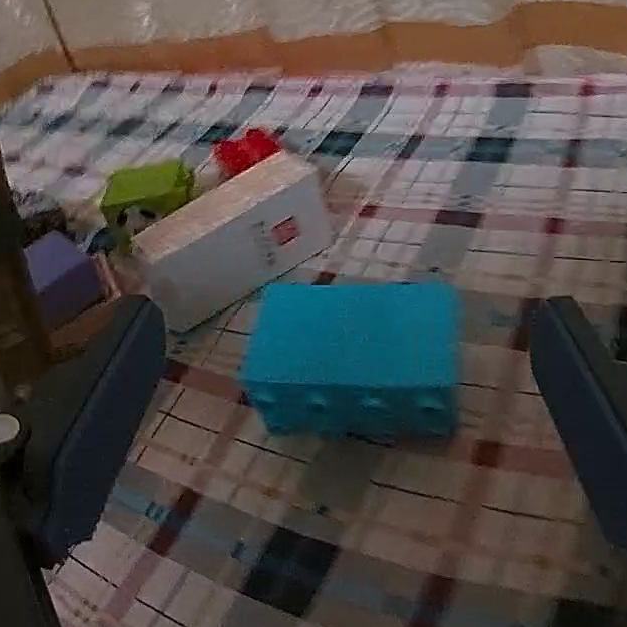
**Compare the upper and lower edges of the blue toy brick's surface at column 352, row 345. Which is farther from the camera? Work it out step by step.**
Normal (right, down, forward): [-0.19, -0.61, -0.77]
Result: upper

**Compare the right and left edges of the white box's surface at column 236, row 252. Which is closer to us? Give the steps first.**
Normal (right, down, forward): [0.57, 0.51, -0.64]
Result: left

